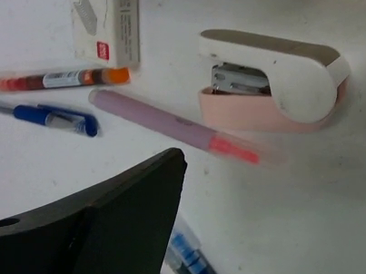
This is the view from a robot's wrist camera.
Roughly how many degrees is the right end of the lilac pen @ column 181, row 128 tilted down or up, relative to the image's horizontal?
20 deg down

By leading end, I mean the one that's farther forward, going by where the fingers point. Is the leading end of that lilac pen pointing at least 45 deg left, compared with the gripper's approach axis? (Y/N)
Y

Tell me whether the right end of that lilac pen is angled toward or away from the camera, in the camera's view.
toward the camera

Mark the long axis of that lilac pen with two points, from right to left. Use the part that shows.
column 262, row 159 and column 89, row 94

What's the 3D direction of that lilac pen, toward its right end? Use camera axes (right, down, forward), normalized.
(0.83, 0.33, -0.46)

